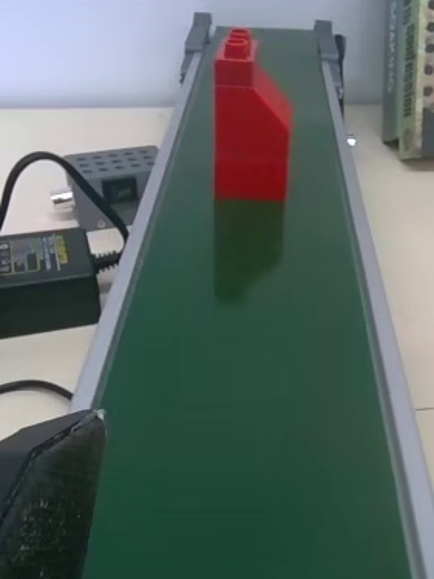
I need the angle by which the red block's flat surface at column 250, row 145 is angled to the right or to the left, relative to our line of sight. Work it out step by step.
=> Normal (right, down, forward): (-0.12, 0.51, -0.85)
Result: Left by 5°.
